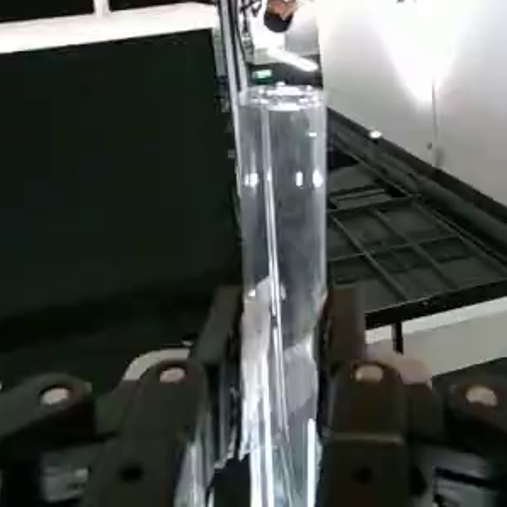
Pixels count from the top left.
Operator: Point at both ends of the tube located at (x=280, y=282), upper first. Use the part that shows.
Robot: (x=284, y=87) and (x=276, y=506)
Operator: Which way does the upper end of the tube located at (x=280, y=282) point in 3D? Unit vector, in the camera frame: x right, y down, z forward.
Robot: [0.00, -0.95, -0.32]
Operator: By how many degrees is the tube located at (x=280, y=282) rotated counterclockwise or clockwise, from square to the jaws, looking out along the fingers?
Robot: CW by 2 deg
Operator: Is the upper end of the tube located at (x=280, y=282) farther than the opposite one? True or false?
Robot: false
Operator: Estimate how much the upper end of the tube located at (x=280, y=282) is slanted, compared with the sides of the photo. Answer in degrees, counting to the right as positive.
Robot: 1
